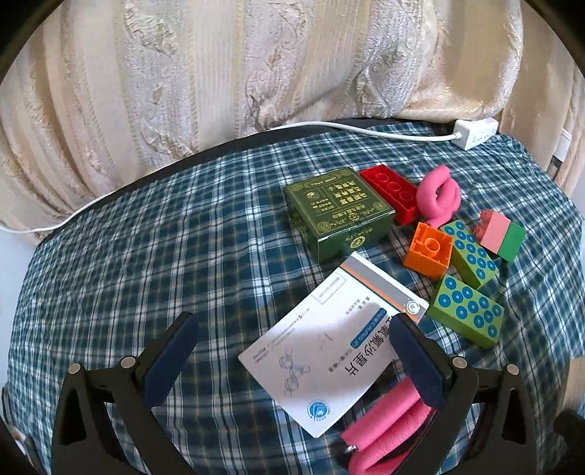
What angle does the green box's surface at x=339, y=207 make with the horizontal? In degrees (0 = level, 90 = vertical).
2 deg
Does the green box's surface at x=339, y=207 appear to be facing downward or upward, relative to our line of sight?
Upward
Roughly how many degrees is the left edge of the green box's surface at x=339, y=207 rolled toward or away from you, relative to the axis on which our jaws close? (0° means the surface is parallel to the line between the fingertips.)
Away from me by 7 deg
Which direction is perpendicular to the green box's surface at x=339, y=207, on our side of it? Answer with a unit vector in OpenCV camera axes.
x=-0.11, y=-0.62, z=-0.78
